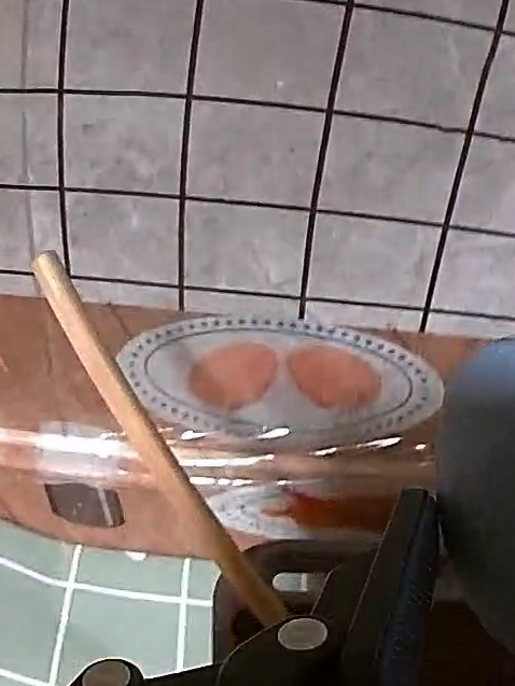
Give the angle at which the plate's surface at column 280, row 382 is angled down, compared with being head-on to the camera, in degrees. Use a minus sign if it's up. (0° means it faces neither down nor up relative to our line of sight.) 37
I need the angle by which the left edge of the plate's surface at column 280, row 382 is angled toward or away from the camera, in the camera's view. 5° away from the camera
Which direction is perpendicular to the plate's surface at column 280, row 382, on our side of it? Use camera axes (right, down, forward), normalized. x=-0.11, y=0.56, z=-0.82
